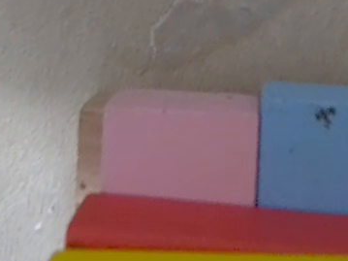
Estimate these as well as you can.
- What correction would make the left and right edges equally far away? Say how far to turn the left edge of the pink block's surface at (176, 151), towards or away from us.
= Turn it 6° towards us.
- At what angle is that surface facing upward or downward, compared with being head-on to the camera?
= 13° down.
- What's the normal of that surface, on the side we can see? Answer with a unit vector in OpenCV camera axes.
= (-0.11, 0.19, -0.98)
